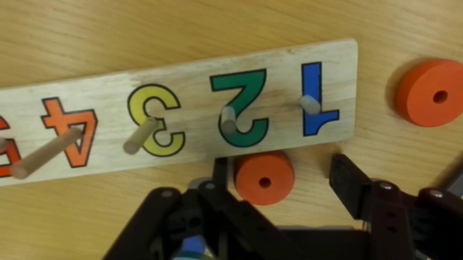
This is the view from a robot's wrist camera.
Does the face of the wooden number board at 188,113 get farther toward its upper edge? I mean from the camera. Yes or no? no
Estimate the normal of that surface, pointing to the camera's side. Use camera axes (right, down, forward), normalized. (0.02, 0.40, -0.92)
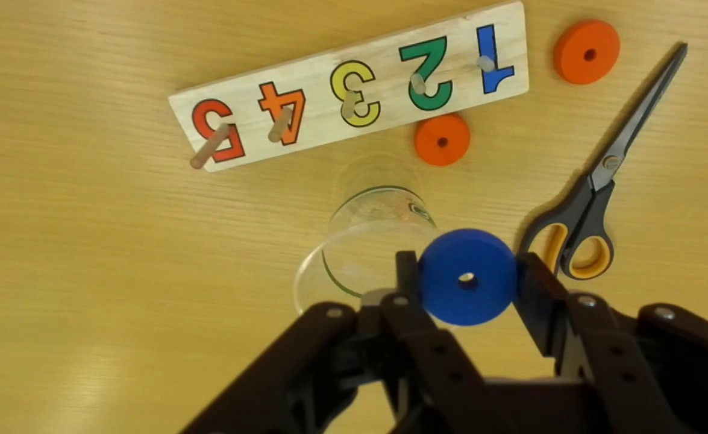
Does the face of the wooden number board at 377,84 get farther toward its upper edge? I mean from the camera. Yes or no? no
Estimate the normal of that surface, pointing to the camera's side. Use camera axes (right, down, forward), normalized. (-0.02, 0.54, -0.84)
